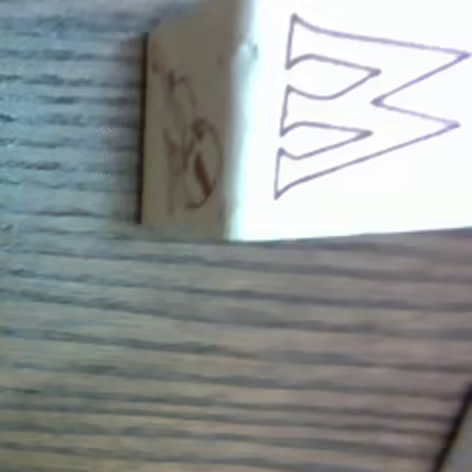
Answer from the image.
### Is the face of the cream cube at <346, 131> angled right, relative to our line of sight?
Yes.

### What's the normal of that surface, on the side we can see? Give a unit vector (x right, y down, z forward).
(0.45, 0.12, -0.88)

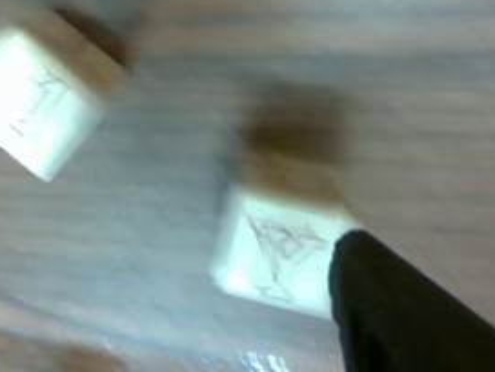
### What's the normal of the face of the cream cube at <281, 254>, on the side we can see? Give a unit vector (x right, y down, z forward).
(0.04, 0.36, -0.93)

